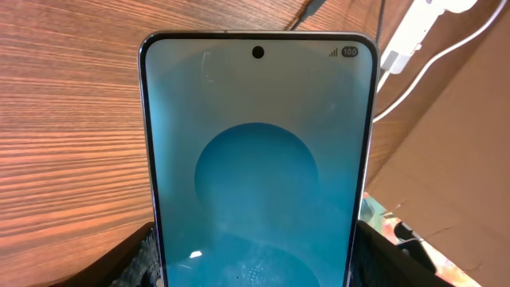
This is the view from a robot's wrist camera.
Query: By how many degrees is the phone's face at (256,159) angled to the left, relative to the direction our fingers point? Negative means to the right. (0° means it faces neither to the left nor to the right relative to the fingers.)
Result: -1
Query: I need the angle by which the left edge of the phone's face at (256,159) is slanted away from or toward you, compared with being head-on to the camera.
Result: Toward by 1°
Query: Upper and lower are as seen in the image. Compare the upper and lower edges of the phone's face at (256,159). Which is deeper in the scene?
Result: Lower
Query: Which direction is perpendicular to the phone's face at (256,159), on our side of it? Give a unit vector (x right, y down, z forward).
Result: x=0.01, y=0.28, z=-0.96
